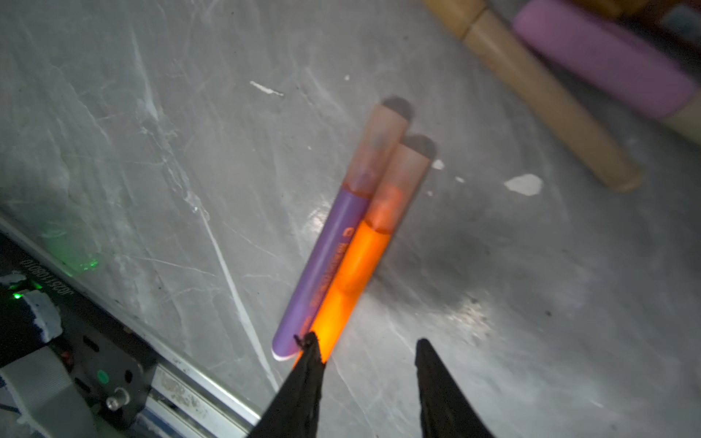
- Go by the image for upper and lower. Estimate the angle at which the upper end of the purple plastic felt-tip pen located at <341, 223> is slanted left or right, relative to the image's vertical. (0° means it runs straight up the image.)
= right by 24 degrees
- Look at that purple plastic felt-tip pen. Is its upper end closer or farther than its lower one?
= closer
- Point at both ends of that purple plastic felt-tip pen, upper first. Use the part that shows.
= <398, 97> and <279, 360>
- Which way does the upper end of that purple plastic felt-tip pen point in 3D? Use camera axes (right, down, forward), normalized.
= (0.42, -0.85, -0.31)
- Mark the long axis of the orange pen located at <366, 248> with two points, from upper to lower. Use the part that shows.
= <414, 150> and <313, 355>
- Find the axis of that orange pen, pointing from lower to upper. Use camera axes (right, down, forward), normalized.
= (0.42, -0.86, -0.31)
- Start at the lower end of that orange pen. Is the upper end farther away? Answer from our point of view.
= no
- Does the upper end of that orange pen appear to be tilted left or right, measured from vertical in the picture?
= right
